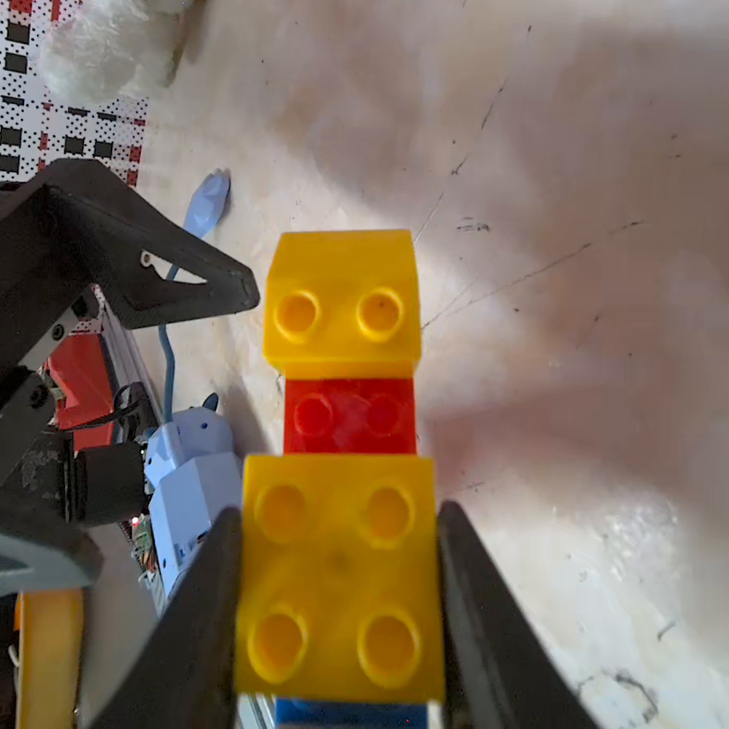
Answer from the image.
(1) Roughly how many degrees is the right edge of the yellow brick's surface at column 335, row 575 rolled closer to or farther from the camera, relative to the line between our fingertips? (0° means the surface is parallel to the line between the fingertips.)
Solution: 3° closer
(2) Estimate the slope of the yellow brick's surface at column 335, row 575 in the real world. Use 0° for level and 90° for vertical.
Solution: 55°
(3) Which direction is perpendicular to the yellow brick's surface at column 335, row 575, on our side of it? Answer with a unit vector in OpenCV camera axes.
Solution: x=0.01, y=-0.18, z=-0.98
